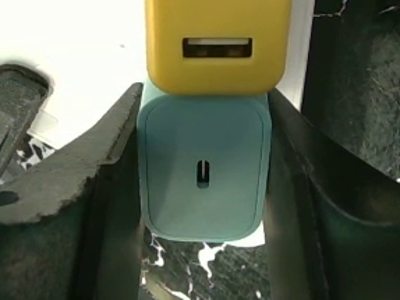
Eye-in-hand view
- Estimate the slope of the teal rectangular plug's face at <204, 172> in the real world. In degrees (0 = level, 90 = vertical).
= 38°
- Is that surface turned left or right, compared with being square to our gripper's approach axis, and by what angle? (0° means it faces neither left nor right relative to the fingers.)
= left by 1°
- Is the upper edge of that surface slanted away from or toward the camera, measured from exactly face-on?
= toward
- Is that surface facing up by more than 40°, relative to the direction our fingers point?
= no
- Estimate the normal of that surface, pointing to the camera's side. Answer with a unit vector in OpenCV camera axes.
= [-0.03, 0.57, -0.82]
